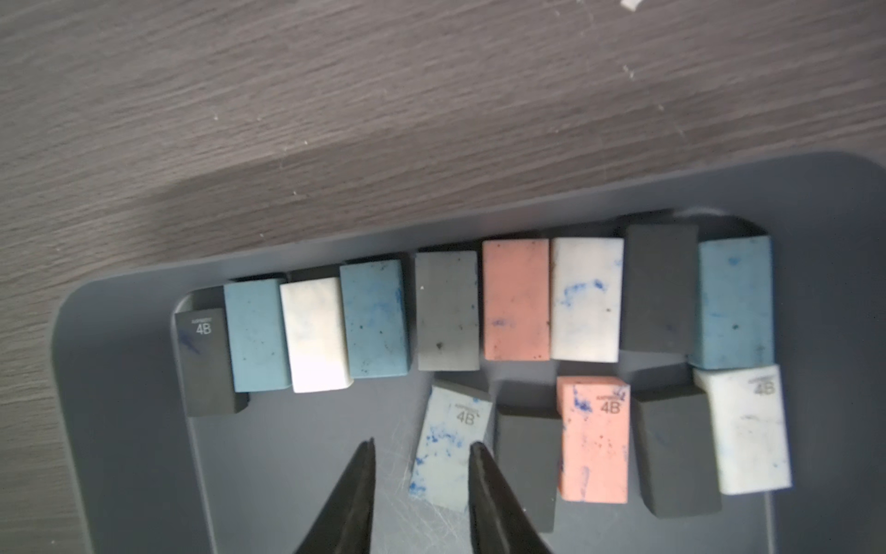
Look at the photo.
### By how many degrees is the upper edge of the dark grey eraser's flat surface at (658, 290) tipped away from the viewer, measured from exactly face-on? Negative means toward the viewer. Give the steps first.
Normal (right, down, forward): (-0.05, 0.06, -1.00)
Result: -6

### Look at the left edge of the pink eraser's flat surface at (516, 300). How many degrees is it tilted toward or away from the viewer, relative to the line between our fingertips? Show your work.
Normal (right, down, forward): (-0.04, 0.06, -1.00)
Line between the fingertips: (1.00, 0.01, 0.04)
Result: Away from the viewer by 5 degrees.

